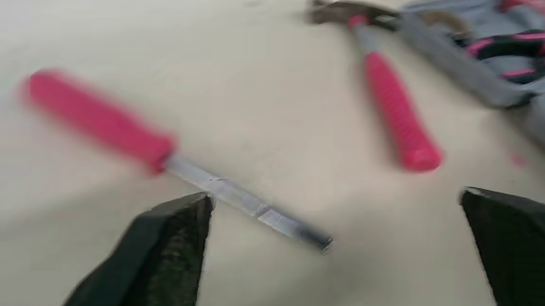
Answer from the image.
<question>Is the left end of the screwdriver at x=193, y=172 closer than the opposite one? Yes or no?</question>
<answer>No</answer>
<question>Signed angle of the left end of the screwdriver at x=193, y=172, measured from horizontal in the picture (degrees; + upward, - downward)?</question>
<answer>30</answer>
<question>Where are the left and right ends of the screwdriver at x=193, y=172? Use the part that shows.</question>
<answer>x=29, y=78 and x=328, y=249</answer>
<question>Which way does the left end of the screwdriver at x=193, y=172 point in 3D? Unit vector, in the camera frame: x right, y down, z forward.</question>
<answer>[-0.85, -0.45, 0.28]</answer>
